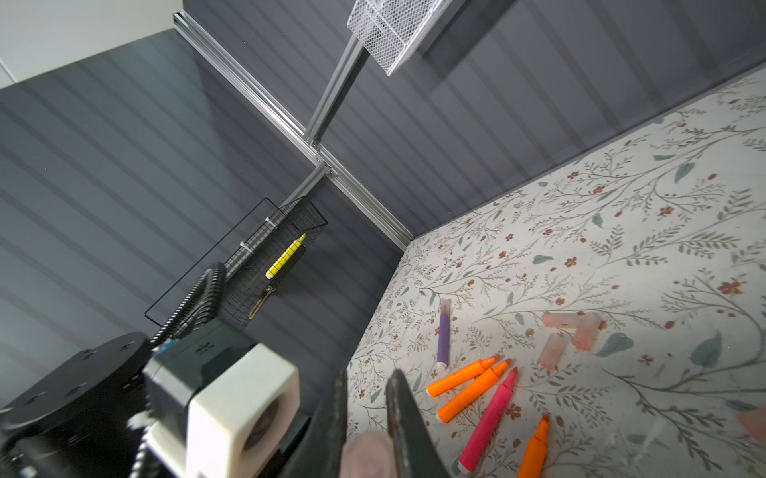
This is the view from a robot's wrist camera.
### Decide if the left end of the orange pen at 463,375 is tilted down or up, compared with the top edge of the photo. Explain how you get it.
Ends: left 428,392; right 498,357
Result: down

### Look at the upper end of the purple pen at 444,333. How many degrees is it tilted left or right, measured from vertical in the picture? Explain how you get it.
Ends: upper 445,298; lower 442,370
Result: right by 3 degrees

